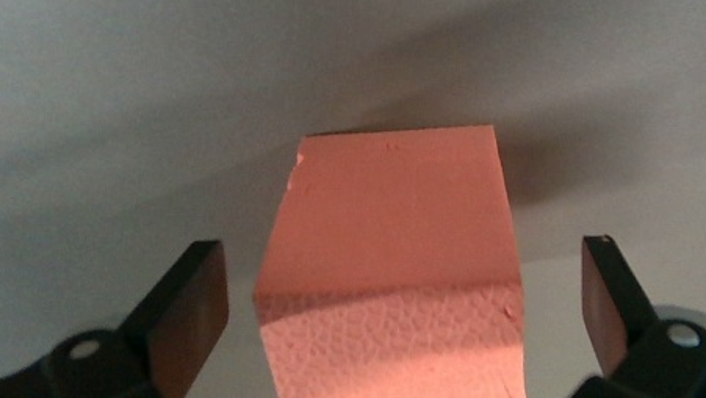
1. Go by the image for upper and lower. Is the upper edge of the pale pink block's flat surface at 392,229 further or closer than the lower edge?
further
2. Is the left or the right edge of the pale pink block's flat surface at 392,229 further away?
the left edge
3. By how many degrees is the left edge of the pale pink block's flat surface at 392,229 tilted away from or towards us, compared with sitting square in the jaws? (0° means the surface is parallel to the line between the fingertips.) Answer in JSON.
{"direction": "away", "degrees": 2}
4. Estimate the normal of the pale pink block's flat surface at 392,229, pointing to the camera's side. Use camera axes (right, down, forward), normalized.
x=-0.12, y=-0.79, z=-0.60
